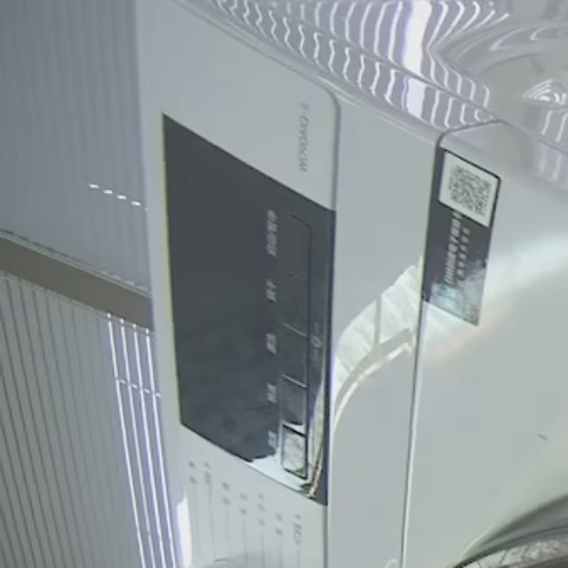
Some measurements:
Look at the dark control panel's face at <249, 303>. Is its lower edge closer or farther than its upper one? farther
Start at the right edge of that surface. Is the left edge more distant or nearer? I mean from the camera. more distant
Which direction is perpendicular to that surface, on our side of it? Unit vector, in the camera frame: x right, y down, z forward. [-0.67, 0.27, -0.69]
